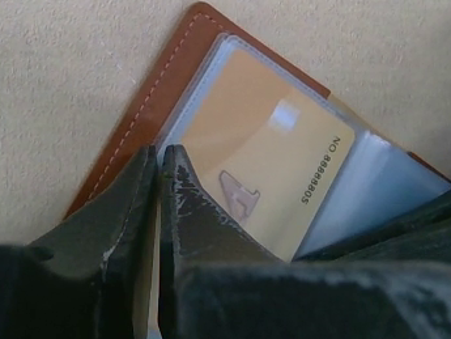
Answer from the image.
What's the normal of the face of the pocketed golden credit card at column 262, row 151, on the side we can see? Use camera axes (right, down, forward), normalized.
x=0.38, y=0.22, z=-0.90
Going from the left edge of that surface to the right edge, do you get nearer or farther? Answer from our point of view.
farther
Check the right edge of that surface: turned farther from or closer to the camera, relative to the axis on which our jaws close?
farther
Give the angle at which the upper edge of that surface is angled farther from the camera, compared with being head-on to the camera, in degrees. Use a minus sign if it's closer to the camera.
-12
